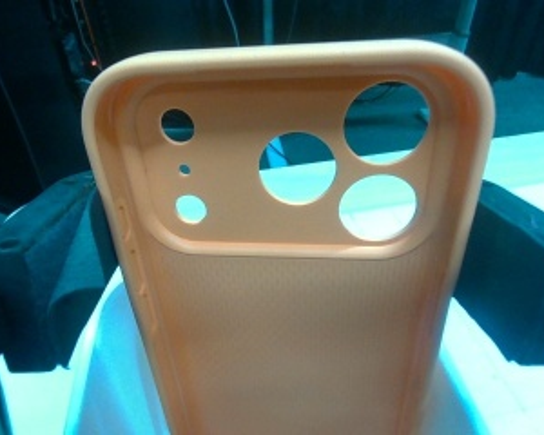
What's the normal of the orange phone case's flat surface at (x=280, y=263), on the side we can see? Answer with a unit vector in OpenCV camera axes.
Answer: x=-0.08, y=0.36, z=-0.93
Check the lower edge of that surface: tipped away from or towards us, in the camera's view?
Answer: away from us
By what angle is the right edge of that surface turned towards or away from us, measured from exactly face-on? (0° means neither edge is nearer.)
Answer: 4° towards us
